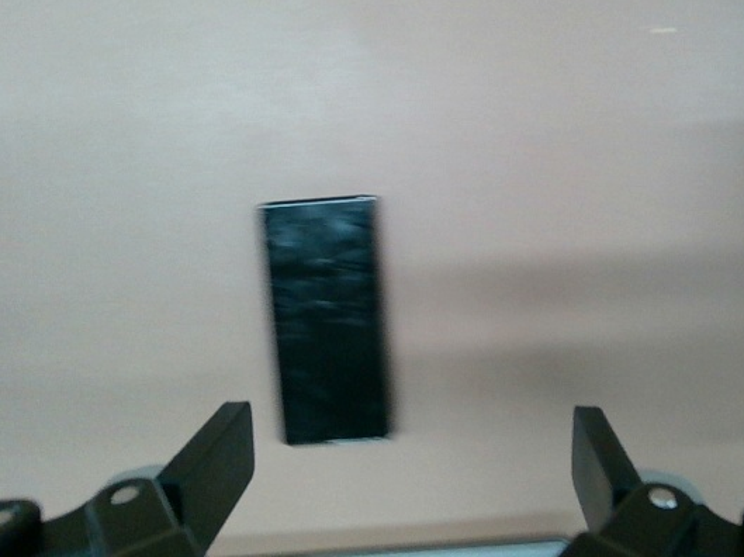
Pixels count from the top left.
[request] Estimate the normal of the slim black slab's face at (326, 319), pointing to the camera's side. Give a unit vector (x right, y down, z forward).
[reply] [-0.13, 0.19, -0.97]
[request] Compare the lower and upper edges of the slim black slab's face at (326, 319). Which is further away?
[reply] the lower edge
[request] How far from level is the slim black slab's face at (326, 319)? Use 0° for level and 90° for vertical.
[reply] 0°
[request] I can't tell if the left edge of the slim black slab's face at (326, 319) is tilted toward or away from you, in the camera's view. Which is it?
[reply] away from me
